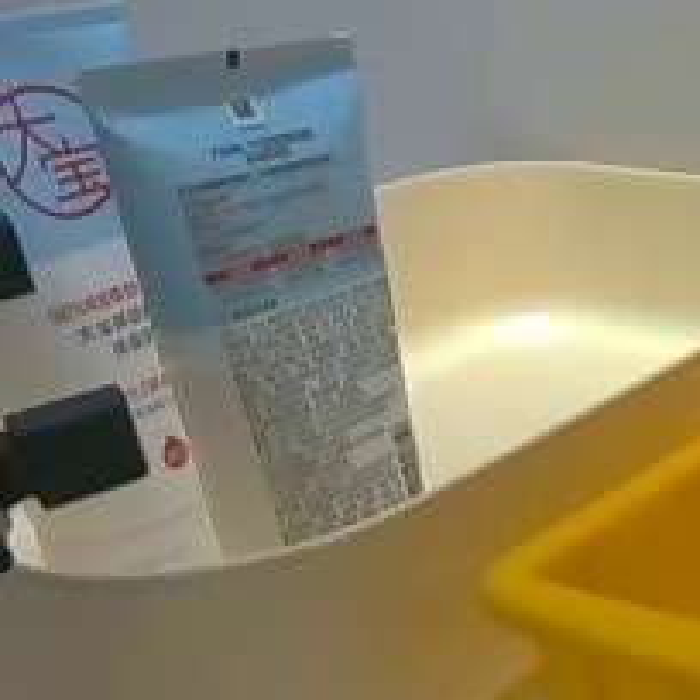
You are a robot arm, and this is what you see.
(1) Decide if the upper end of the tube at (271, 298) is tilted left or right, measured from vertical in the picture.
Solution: Left.
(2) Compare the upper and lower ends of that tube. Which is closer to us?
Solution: Upper.
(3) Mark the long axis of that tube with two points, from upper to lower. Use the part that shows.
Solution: (211, 46) and (328, 536)
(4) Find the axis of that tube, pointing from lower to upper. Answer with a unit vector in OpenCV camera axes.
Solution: x=-0.17, y=-0.92, z=-0.35
